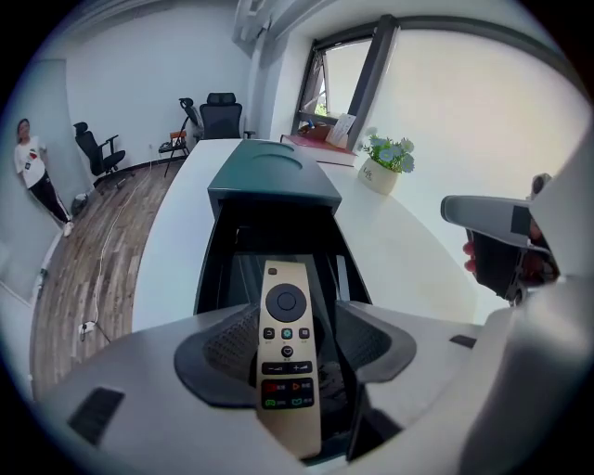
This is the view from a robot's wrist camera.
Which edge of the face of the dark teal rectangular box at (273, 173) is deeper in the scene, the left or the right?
right
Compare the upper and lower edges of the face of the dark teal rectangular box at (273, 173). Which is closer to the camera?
lower
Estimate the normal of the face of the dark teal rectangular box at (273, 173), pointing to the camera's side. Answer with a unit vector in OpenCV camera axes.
[0.19, -0.66, -0.73]
